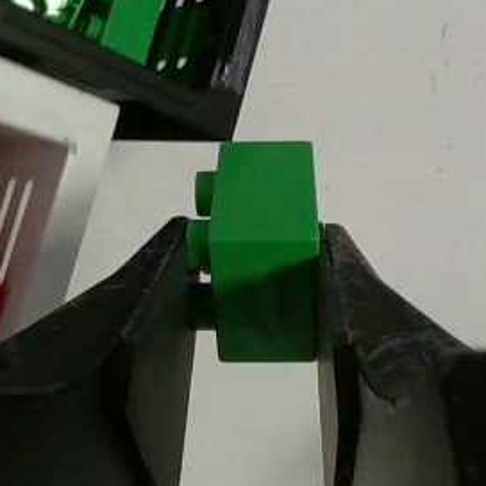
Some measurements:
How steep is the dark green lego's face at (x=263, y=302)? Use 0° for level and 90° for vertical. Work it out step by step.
Normal (right, down, forward): x=-0.04, y=0.60, z=-0.80
Up: x=0.64, y=0.11, z=-0.76
Result: 50 degrees
